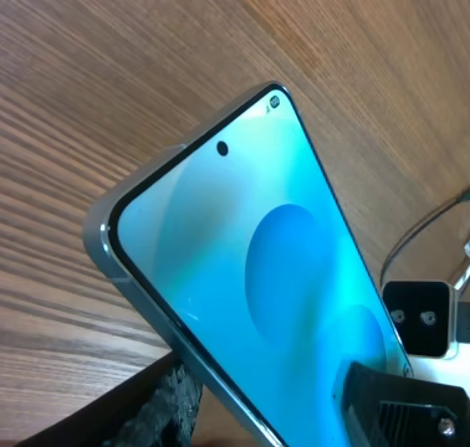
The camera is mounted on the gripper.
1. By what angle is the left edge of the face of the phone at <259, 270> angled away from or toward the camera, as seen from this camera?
48° toward
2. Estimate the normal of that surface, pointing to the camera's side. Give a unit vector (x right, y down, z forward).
x=0.70, y=-0.02, z=-0.71
